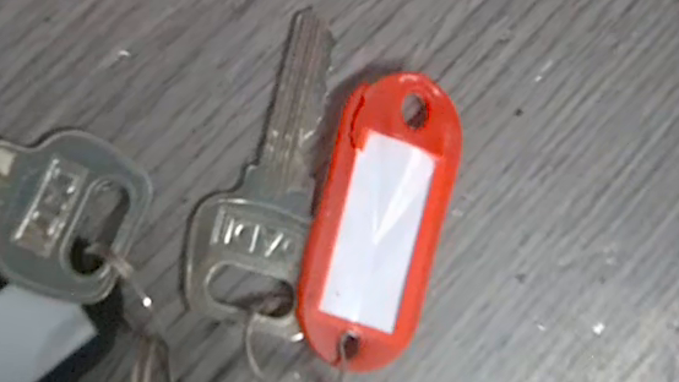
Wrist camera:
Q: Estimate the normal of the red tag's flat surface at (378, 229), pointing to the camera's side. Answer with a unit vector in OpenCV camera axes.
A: [0.29, -0.01, -0.96]
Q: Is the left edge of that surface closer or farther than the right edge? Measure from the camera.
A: closer
